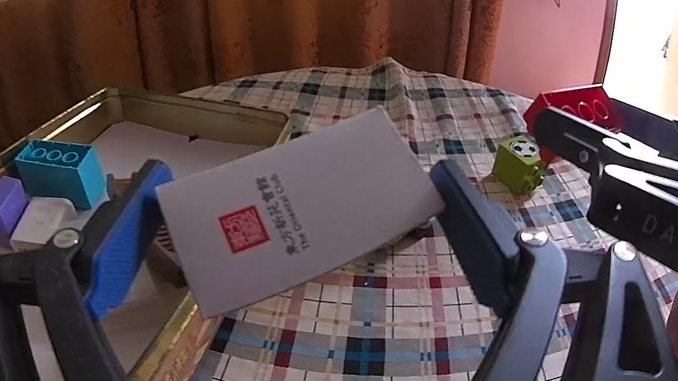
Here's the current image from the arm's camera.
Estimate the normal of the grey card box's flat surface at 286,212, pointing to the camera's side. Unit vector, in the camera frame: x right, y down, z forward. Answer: [0.17, -0.28, -0.95]
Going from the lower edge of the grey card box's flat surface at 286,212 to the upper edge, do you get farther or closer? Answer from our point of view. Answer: Farther.
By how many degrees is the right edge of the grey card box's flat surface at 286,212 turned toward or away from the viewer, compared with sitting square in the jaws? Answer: Away from the viewer by 3°.
